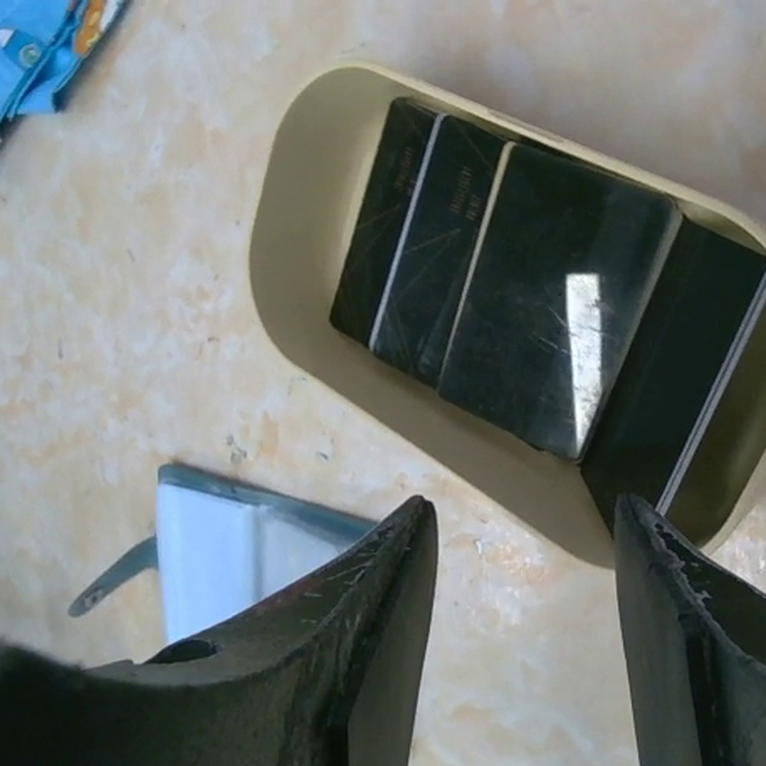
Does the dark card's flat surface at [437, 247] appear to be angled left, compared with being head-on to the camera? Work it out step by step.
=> Normal (right, down, forward): [-0.63, 0.12, -0.77]
Result: yes
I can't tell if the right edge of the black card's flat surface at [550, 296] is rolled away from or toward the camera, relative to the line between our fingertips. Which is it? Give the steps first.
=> Normal (right, down, forward): [-0.60, 0.14, -0.79]
Line between the fingertips: [0.98, 0.00, -0.21]
Result: toward
